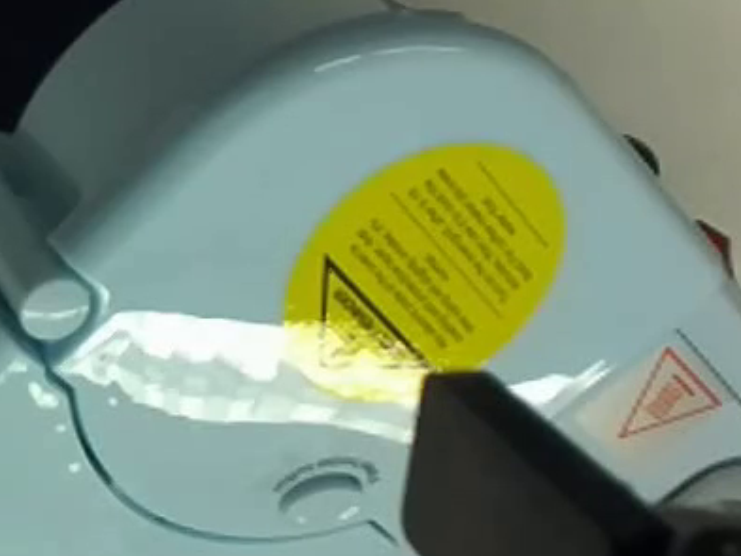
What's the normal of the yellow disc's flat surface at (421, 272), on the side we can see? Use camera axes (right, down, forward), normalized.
(0.53, 0.48, -0.69)
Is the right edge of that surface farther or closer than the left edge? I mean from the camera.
Farther.
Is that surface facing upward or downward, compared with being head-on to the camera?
Down.
